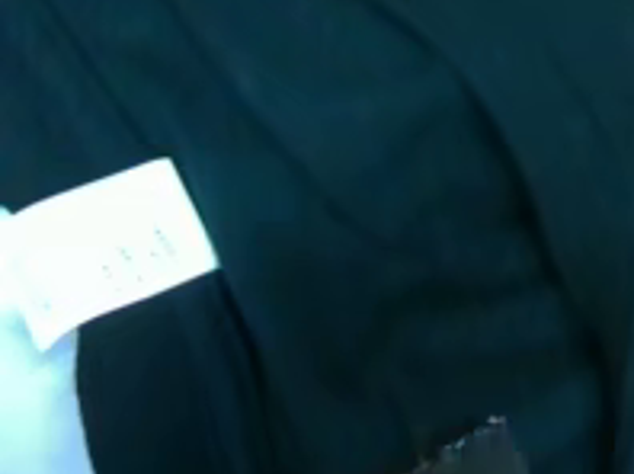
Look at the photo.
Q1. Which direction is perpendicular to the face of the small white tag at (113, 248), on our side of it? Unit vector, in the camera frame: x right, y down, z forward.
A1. [-0.13, -0.18, -0.98]

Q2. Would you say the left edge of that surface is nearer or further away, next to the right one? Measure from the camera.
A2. Further away

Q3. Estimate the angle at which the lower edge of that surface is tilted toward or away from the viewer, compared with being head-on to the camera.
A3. Toward by 10°

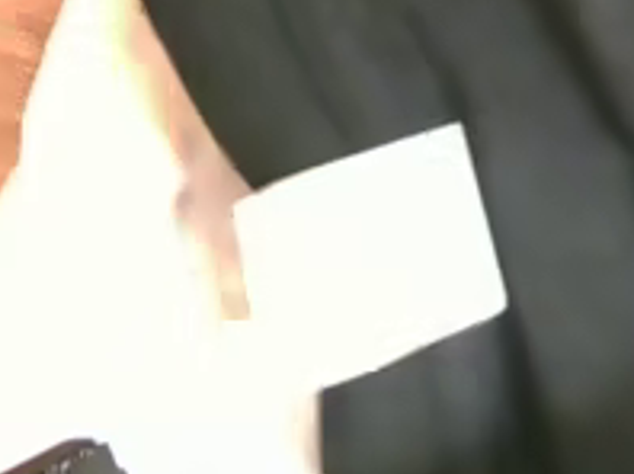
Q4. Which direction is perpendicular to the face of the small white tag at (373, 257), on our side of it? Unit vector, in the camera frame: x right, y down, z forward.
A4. [0.07, -0.07, -0.99]

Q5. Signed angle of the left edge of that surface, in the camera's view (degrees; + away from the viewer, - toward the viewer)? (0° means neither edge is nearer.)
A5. -7

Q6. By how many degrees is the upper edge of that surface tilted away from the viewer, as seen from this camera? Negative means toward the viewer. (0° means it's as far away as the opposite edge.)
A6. 3

